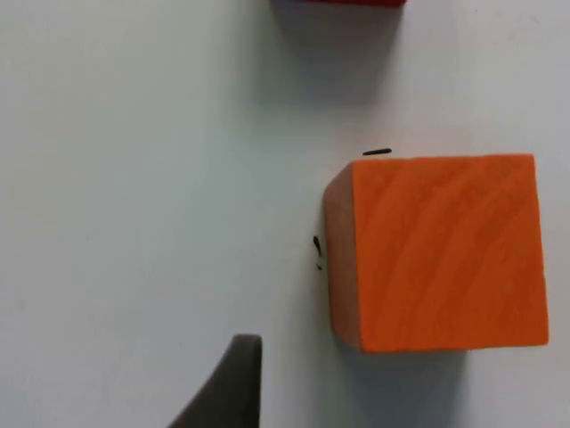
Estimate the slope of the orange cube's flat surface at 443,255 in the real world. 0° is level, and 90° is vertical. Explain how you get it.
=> Normal (right, down, forward): [0.02, -0.13, -0.99]
Up: [0.08, -0.10, -0.99]
Result: 4°
